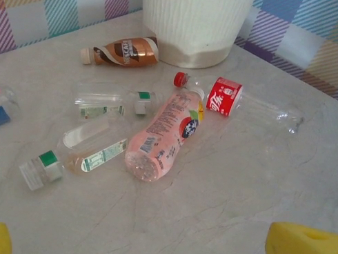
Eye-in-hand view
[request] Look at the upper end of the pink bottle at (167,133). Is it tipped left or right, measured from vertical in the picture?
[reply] Right
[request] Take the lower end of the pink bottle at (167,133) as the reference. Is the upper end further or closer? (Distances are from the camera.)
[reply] Further
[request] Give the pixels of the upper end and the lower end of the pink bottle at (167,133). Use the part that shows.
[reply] (199,87) and (136,177)
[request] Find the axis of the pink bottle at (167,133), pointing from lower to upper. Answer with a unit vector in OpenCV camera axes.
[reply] (0.45, -0.63, 0.64)
